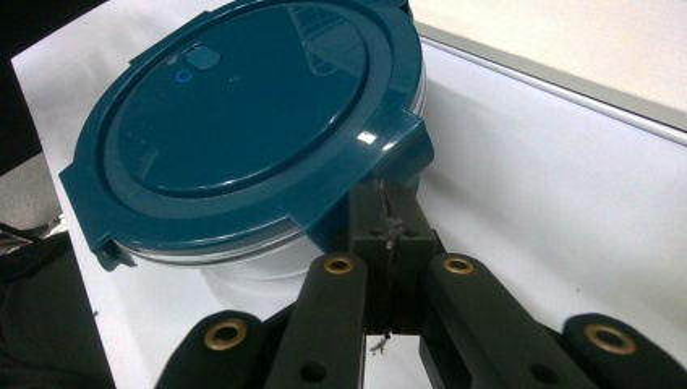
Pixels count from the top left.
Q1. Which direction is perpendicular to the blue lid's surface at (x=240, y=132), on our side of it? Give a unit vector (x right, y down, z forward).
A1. (-0.25, -0.50, -0.83)

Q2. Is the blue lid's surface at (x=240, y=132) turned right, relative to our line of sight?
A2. No.

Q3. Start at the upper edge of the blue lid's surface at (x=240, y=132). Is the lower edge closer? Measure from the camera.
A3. Yes.

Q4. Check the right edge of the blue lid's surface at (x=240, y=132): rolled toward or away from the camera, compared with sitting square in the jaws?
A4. Toward the camera.

